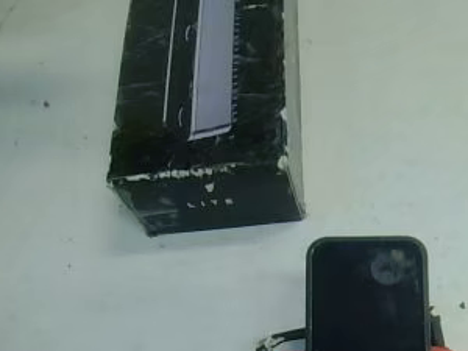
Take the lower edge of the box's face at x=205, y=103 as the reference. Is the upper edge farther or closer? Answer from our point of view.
Farther.

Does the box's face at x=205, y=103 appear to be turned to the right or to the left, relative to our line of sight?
Left.

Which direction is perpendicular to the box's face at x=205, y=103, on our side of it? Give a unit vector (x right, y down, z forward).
(-0.27, -0.63, -0.73)

